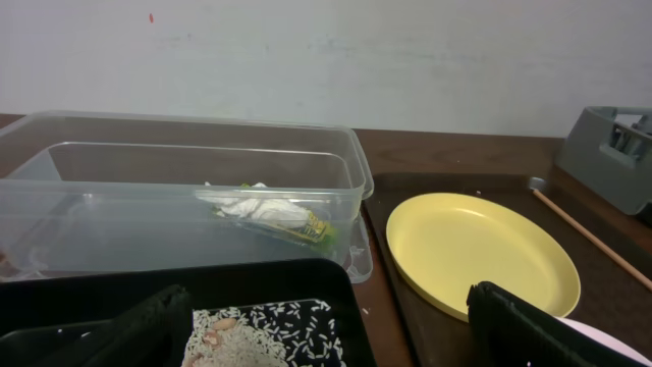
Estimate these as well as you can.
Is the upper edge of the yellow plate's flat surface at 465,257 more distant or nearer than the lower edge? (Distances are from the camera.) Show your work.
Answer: Normal (right, down, forward): (0.08, -0.83, -0.56)
Result: More distant
